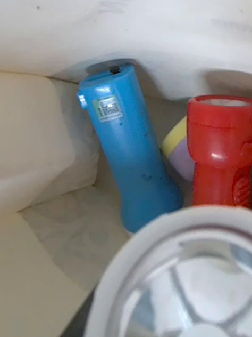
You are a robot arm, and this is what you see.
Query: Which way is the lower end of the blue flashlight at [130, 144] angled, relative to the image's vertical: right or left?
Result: Right
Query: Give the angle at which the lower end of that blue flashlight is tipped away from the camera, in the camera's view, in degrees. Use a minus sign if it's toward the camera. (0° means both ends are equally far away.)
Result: 24
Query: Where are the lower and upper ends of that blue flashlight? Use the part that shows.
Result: [157, 221] and [103, 69]
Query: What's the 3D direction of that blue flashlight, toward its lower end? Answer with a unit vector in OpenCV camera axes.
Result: (0.34, 0.83, 0.43)
